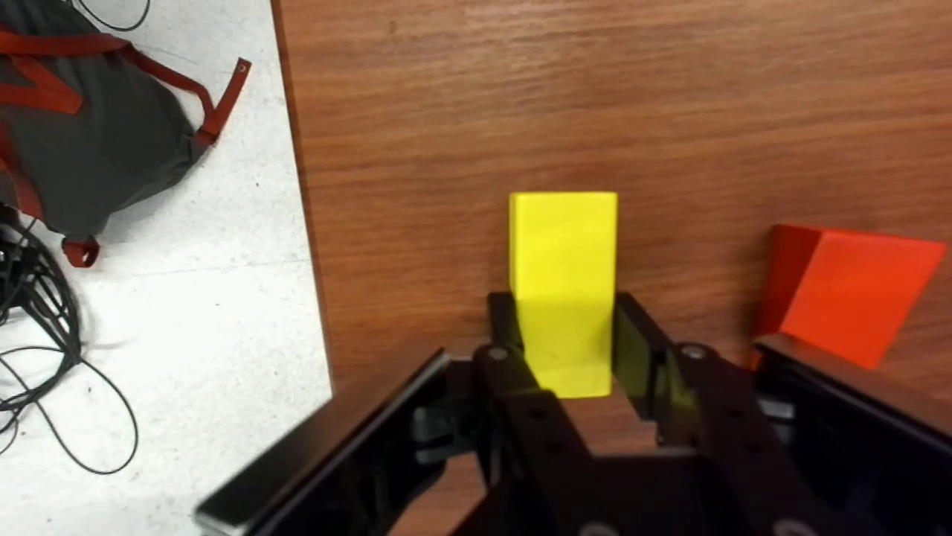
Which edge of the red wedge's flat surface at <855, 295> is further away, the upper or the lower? the lower edge
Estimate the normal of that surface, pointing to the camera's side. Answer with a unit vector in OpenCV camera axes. (-0.21, 0.42, -0.89)
